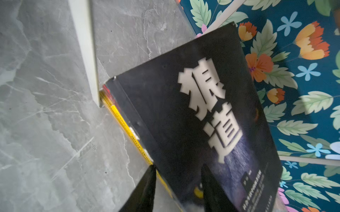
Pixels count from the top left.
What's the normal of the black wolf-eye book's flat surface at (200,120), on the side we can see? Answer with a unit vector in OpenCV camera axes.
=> x=0.46, y=-0.08, z=-0.88
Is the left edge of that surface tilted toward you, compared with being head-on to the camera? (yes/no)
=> Yes
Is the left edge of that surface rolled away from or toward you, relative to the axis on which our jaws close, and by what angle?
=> 30° toward me
